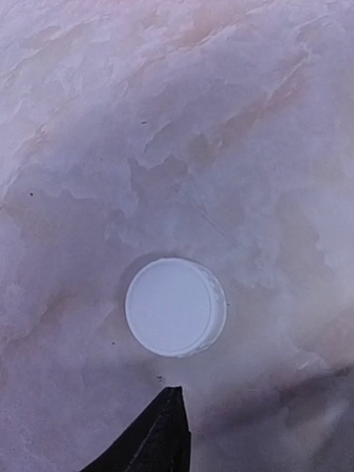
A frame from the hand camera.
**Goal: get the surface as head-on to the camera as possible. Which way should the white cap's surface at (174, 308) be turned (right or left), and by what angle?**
turn it right by 20°

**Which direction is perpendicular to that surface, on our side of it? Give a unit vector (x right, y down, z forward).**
x=-0.33, y=-0.22, z=-0.92

